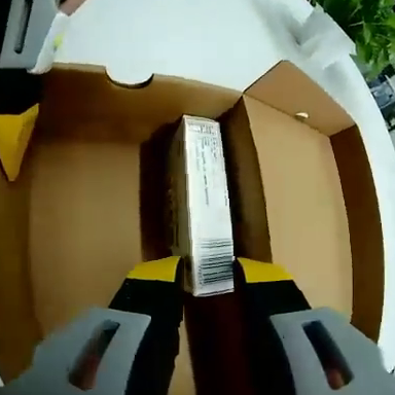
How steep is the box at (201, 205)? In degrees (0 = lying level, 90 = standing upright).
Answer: 1 degree.
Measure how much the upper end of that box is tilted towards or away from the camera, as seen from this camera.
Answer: Away from the camera by 12 degrees.
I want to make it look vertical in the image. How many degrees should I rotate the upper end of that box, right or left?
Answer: Turn it right by 5 degrees.
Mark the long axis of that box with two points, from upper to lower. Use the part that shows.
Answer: (194, 115) and (208, 295)
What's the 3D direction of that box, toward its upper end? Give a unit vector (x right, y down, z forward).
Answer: (-0.07, -0.97, 0.22)
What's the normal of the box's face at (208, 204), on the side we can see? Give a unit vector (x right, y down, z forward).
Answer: (0.35, -0.22, -0.91)
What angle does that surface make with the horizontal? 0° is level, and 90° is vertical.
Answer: 4 degrees.
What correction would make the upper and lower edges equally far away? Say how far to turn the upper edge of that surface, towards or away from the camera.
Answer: Turn it towards the camera by 12 degrees.
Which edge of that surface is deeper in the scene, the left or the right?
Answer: The right edge.
